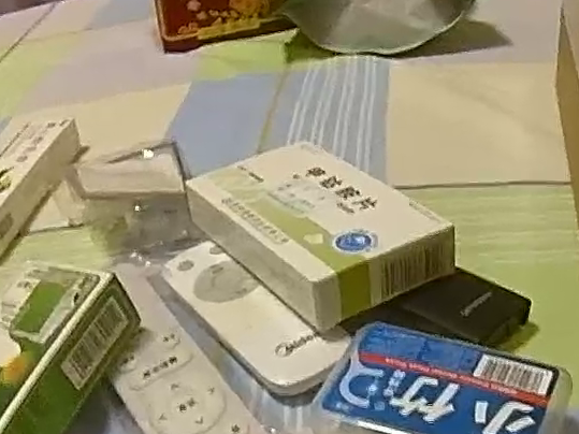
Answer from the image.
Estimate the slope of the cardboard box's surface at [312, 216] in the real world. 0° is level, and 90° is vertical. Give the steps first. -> Normal (right, down, forward): x=-0.11, y=-0.86, z=-0.49
Up: x=-0.13, y=-0.83, z=-0.55
Result: 4°
